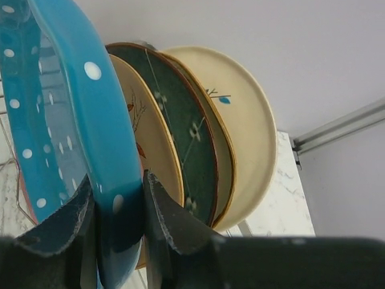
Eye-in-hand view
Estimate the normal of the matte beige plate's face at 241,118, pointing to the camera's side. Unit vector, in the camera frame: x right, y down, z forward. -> [-0.40, 0.05, -0.91]
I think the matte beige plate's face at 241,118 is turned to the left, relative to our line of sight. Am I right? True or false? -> true
